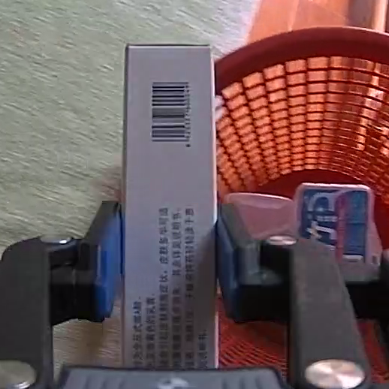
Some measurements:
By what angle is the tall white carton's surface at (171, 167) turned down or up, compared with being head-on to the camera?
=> up by 11°
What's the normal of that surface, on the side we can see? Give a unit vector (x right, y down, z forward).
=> (0.02, -0.14, -0.99)
